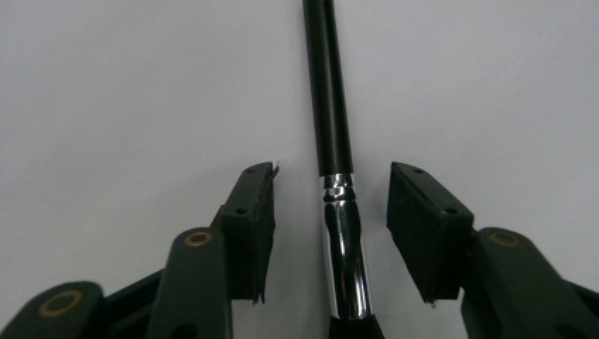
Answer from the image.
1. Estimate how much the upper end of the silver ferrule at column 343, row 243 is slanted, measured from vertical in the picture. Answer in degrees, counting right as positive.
-6
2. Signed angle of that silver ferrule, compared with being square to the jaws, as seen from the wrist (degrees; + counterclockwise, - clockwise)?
6
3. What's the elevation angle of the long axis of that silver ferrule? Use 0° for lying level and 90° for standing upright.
4°
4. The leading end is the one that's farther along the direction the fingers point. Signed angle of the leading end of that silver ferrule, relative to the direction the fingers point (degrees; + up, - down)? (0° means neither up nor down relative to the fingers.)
62
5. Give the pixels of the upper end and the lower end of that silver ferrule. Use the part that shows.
column 336, row 174 and column 352, row 319
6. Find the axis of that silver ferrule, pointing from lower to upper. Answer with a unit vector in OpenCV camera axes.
[-0.09, -0.98, 0.19]
